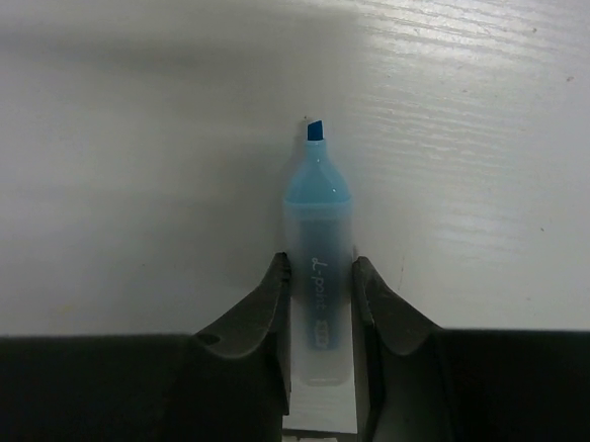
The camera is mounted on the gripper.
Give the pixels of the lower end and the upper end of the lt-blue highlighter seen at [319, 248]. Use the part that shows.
[323, 385] and [316, 120]

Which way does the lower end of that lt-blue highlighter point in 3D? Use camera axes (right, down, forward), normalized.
x=0.04, y=0.95, z=0.30

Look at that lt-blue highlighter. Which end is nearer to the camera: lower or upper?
The upper end.

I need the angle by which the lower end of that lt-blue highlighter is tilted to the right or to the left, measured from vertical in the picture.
2° to the right.

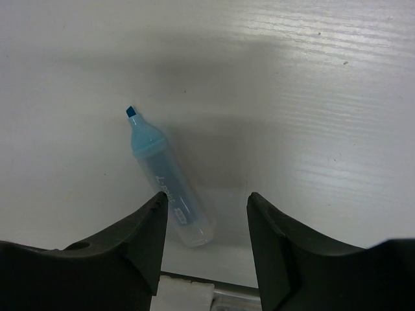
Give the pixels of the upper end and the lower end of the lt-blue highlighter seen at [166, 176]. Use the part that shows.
[129, 107] and [204, 244]

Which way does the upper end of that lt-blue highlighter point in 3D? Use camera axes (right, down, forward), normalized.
x=-0.43, y=-0.87, z=-0.23

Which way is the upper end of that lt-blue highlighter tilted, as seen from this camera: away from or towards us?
Towards us.

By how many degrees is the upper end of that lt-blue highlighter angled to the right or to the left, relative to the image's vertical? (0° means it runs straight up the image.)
29° to the left.

